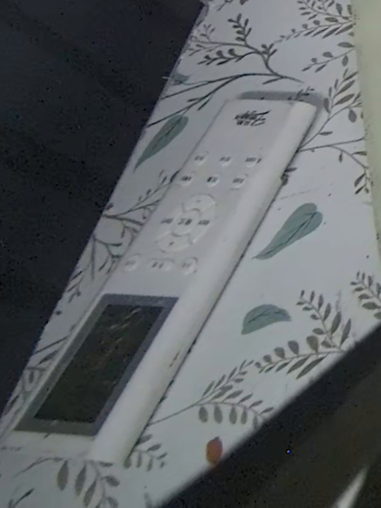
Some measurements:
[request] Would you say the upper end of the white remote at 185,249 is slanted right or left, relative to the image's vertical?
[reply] right
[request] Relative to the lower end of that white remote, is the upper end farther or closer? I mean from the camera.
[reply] farther
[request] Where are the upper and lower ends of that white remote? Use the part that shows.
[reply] 282,90 and 58,456
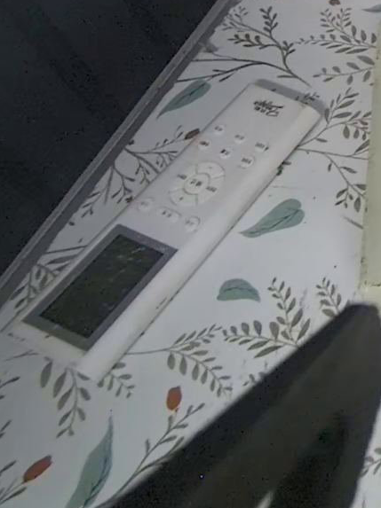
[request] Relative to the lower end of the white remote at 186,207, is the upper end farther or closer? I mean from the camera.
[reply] farther
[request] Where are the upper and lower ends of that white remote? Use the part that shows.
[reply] 293,92 and 47,356
